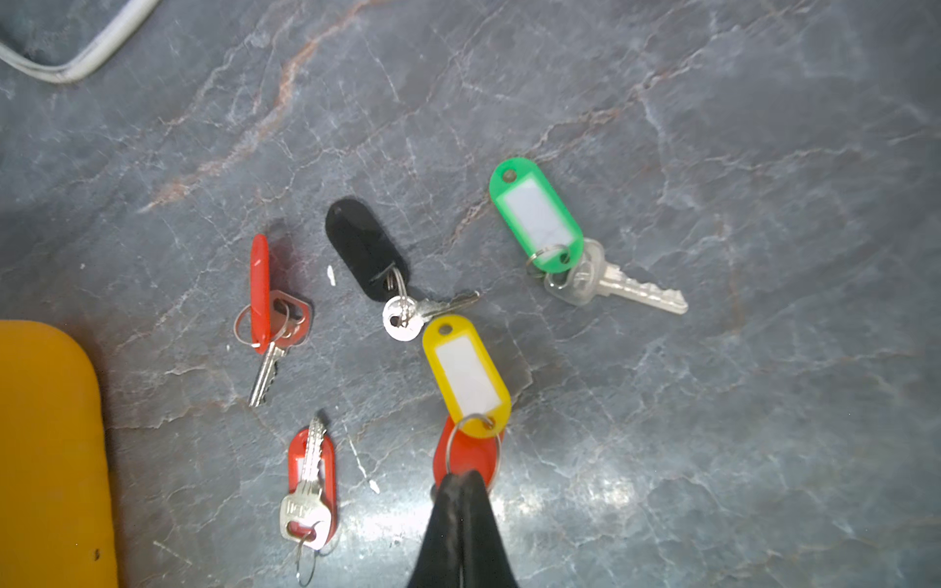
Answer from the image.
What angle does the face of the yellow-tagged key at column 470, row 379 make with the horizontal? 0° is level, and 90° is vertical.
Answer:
15°
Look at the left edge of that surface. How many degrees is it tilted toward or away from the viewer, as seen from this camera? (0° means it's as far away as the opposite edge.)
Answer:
Away by 2°
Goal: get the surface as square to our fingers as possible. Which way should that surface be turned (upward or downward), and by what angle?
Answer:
Turn it down by 42°
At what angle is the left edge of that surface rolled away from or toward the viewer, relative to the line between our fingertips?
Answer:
Away by 3°
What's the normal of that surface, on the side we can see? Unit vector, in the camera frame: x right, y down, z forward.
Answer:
(-0.03, -0.26, -0.97)
